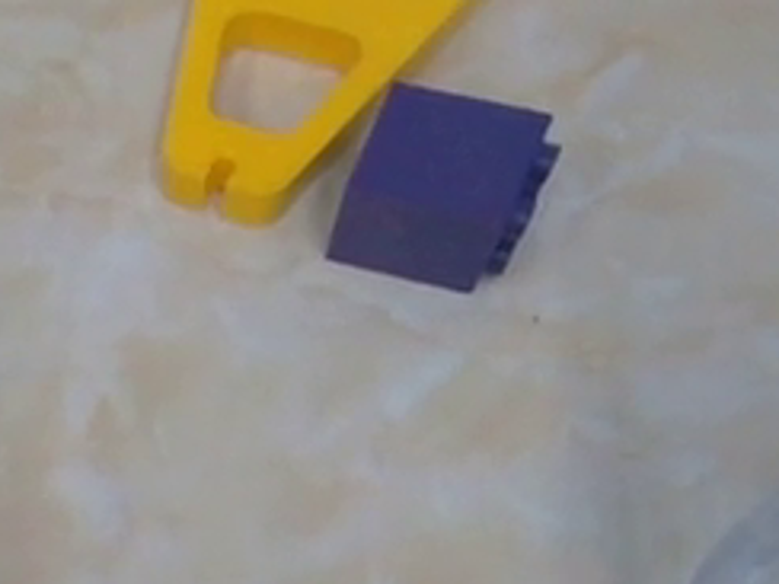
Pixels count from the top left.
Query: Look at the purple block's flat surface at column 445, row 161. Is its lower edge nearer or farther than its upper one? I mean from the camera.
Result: nearer
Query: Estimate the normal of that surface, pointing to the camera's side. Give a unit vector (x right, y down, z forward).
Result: x=0.11, y=-0.46, z=-0.88
